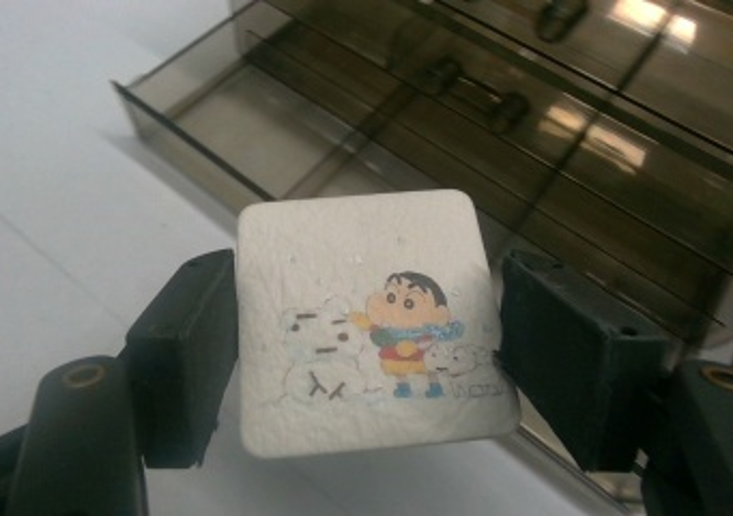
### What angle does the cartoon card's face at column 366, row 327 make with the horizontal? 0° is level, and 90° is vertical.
6°

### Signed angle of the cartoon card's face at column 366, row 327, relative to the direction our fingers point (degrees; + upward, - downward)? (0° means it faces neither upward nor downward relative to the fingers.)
41

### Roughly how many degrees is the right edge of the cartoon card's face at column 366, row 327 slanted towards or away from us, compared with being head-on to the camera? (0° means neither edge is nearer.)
away by 4°

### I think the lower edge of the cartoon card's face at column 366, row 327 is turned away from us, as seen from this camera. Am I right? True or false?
false

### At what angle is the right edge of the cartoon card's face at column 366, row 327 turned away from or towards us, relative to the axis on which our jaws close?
towards by 1°

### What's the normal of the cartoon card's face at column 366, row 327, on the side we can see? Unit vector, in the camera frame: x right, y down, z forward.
(0.07, -0.39, -0.92)

